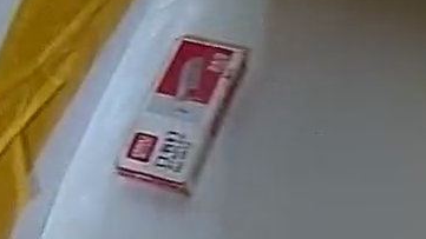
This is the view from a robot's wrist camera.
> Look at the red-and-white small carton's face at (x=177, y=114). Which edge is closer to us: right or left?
Right.
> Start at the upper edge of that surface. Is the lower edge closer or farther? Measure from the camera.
Closer.
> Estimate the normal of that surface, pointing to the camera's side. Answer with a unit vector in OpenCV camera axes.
(-0.20, -0.47, -0.86)
